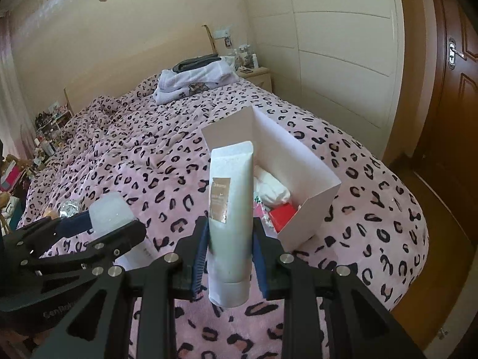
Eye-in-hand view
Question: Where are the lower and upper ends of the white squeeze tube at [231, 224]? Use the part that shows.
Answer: [229, 307] and [232, 140]

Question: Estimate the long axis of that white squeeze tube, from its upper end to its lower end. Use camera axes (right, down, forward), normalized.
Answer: (-0.01, 1.00, 0.04)

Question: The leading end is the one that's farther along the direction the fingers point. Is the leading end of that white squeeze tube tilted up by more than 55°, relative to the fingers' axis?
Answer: Yep

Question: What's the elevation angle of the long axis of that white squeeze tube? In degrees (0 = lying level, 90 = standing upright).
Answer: 45°

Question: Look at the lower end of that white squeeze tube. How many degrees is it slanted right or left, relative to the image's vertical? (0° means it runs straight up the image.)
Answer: Left by 1°

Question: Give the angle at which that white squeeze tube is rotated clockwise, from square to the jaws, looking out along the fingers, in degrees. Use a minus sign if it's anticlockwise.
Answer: 1

